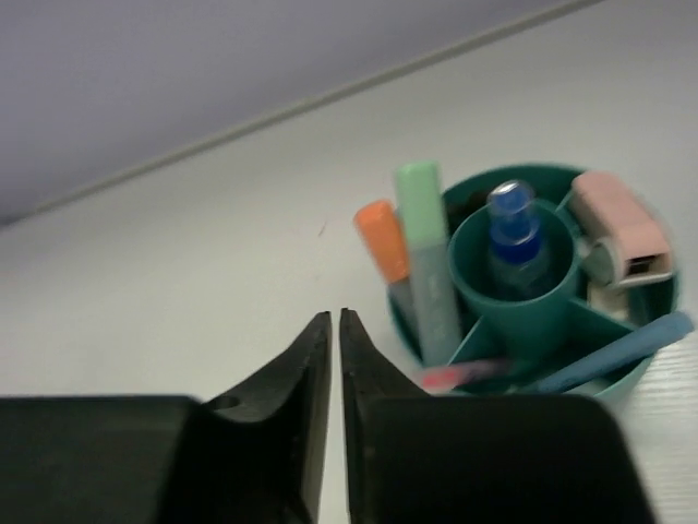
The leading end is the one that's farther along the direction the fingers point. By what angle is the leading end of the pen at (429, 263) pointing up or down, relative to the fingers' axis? 47° up
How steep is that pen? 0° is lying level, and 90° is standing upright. 38°
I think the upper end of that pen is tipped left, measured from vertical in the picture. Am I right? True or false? true
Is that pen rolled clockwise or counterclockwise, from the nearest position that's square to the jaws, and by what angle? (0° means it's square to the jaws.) 11° counterclockwise
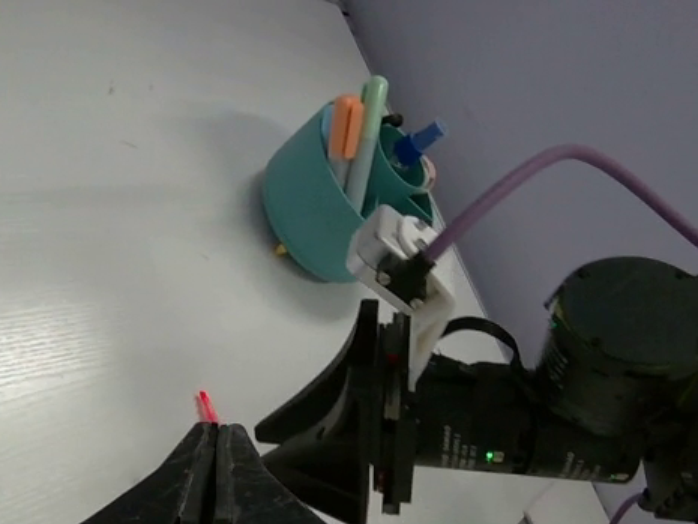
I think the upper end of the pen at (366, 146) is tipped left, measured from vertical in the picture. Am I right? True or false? false
